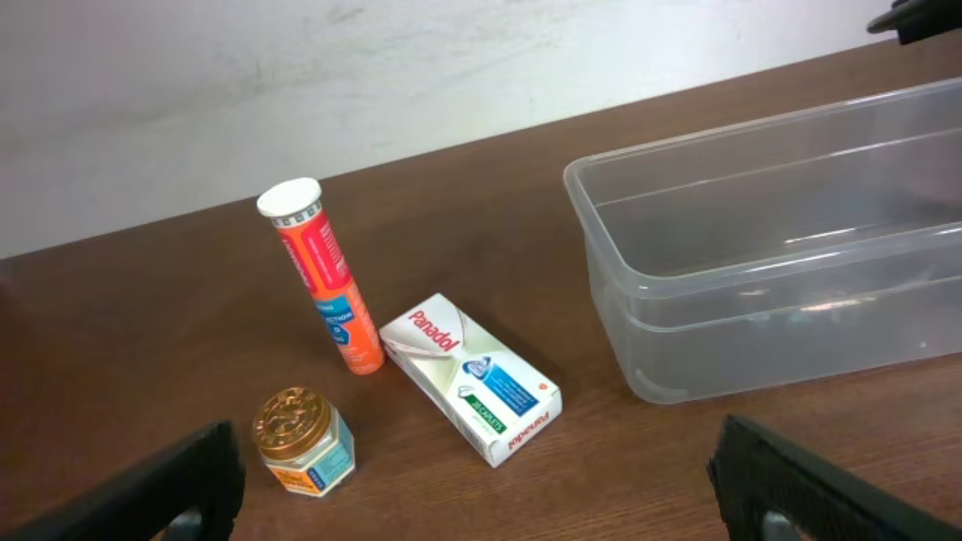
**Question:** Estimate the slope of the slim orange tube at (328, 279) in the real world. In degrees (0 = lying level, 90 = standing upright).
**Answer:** 87 degrees

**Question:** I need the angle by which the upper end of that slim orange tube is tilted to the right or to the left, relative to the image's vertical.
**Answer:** left by 26 degrees

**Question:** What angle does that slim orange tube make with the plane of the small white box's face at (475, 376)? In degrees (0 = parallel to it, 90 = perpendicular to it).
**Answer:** 89 degrees

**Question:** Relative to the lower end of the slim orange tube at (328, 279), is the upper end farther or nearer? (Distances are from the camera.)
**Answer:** nearer

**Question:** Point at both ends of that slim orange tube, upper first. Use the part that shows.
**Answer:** (280, 183) and (373, 370)

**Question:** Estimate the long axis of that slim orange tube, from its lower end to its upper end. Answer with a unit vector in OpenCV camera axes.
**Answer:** x=-0.17, y=-0.75, z=-0.64

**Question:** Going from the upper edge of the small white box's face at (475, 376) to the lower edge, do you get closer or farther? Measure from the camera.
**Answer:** closer

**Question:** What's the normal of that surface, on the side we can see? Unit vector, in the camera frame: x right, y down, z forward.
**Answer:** x=-0.16, y=-0.76, z=-0.63

